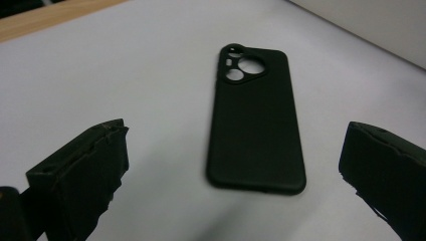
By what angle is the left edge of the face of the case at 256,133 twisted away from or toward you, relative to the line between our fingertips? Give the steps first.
Normal (right, down, forward): [0.06, -0.55, -0.83]
Line between the fingertips: [1.00, 0.00, 0.00]
Result: 3 degrees toward me
